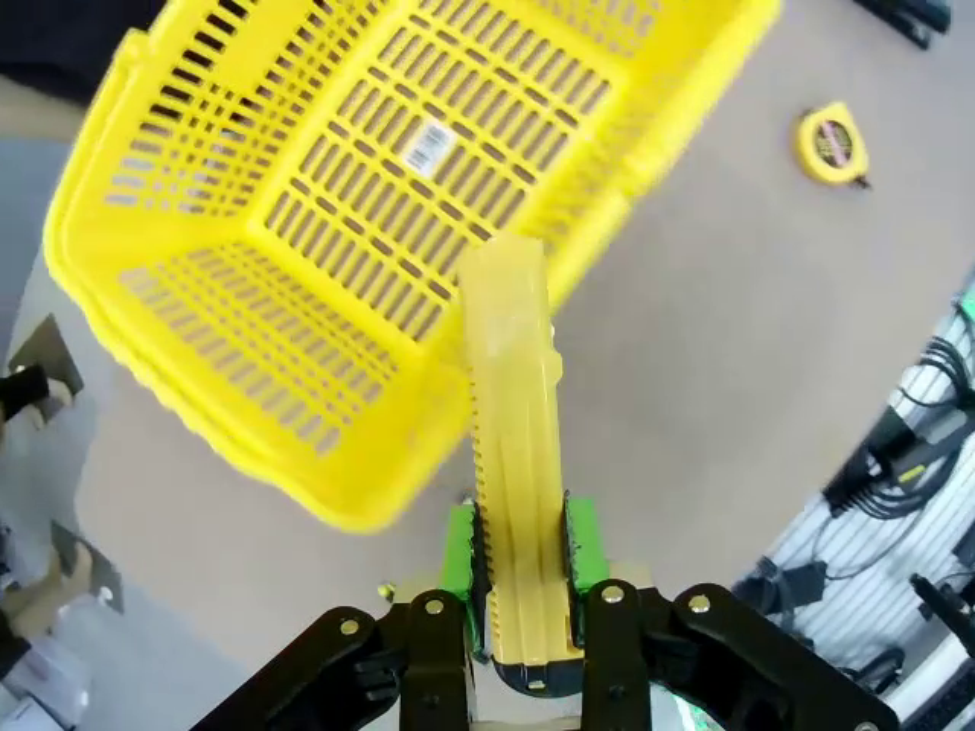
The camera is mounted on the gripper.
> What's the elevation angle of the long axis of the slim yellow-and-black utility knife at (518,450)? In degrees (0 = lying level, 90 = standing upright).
3°
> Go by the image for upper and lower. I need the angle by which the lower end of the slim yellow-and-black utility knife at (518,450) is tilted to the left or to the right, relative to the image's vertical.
right by 4°
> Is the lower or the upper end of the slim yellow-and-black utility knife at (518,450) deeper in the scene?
lower
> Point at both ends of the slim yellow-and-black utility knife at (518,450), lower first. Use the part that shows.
(533,667) and (499,234)
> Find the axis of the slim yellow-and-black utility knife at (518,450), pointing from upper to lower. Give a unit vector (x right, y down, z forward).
x=0.09, y=0.98, z=0.16
